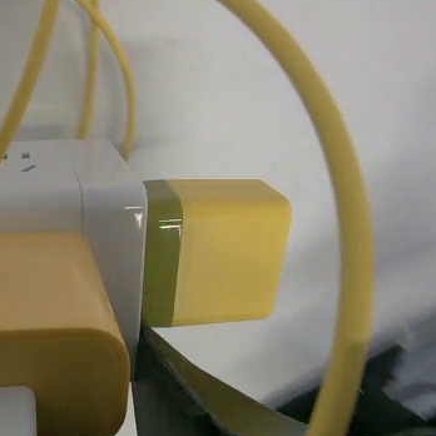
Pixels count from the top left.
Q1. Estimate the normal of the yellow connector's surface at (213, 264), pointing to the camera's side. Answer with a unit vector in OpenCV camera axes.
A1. x=0.40, y=0.36, z=-0.84

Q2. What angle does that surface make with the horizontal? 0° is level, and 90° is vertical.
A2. 23 degrees

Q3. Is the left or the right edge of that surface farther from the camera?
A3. right

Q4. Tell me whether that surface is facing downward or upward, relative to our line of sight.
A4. down

